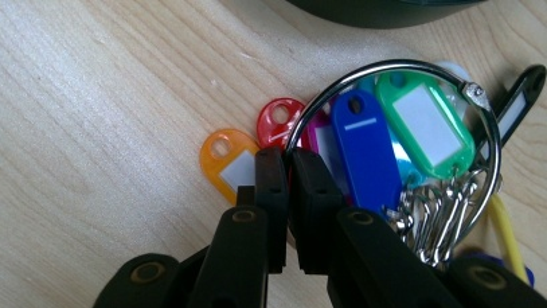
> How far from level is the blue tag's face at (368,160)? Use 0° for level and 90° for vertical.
11°
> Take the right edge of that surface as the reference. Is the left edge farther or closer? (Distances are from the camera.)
closer
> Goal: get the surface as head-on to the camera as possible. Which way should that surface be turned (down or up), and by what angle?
turn it 2° up
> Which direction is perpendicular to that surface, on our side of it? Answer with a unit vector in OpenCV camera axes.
(0.26, 0.00, -0.97)
